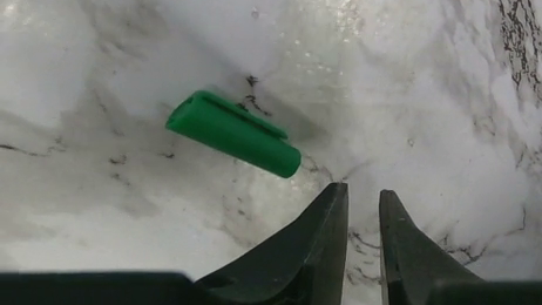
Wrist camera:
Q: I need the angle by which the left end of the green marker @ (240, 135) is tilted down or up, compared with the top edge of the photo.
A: Up by 26°.
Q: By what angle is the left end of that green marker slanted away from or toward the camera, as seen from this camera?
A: Toward by 26°.
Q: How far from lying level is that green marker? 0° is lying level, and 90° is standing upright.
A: 5°.
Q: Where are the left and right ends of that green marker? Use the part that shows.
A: (176, 104) and (299, 164)
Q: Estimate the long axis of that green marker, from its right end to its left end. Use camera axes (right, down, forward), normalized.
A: (-0.78, -0.39, -0.49)
